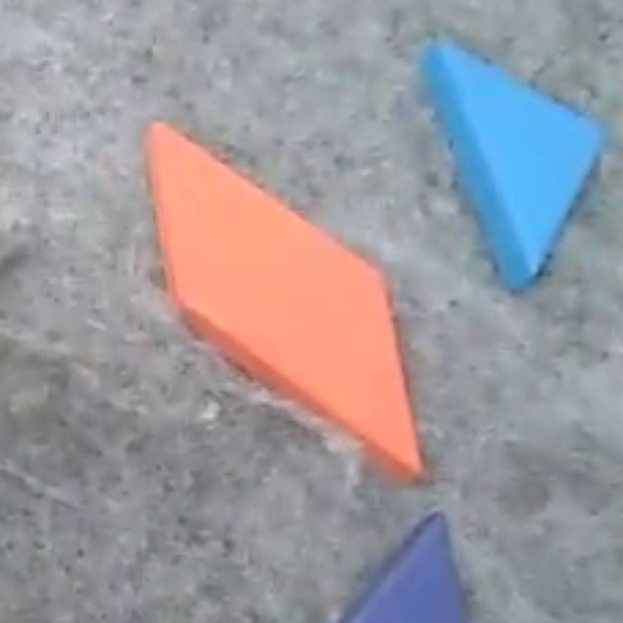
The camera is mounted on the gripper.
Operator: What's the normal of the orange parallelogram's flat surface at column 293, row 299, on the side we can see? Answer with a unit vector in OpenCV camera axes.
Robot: x=0.29, y=-0.35, z=-0.89
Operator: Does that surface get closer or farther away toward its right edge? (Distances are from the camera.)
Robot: farther away
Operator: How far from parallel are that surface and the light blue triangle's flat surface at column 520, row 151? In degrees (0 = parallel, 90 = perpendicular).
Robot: 5°
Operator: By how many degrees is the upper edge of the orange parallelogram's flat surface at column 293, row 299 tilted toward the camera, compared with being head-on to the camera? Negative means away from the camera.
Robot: -22
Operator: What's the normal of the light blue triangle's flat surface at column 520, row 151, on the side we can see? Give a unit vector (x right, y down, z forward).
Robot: x=0.36, y=-0.39, z=-0.85
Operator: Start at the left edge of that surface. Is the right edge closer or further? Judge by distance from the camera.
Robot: further
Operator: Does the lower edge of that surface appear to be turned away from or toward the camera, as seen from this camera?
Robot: toward the camera
